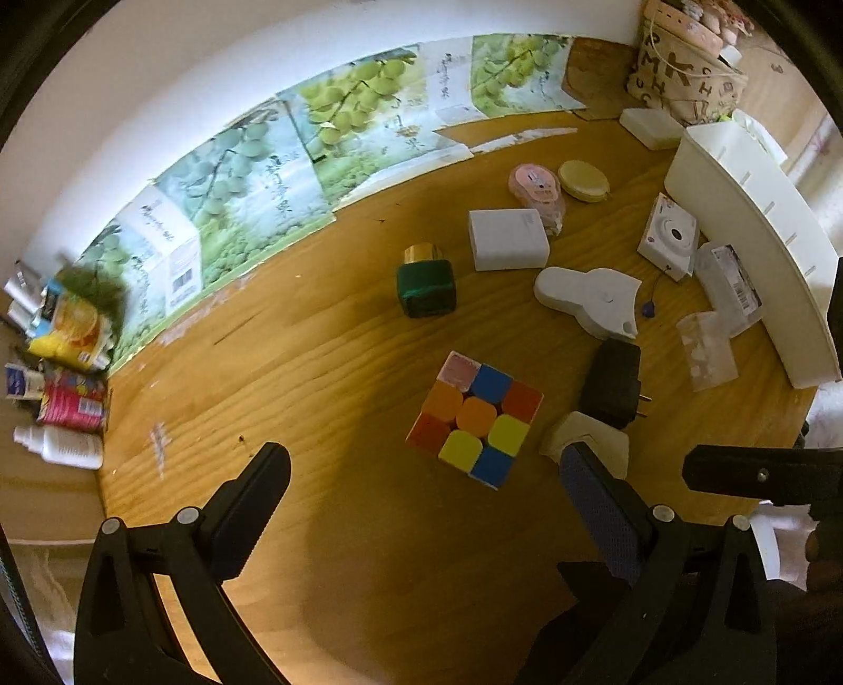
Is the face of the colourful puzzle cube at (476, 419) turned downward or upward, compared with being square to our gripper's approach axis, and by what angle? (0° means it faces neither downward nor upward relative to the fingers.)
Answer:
upward by 32 deg
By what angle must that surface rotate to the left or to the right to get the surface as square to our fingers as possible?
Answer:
turn it to the right by 8 deg
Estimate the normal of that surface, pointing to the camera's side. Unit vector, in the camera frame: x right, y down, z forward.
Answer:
x=-0.10, y=-0.32, z=-0.94
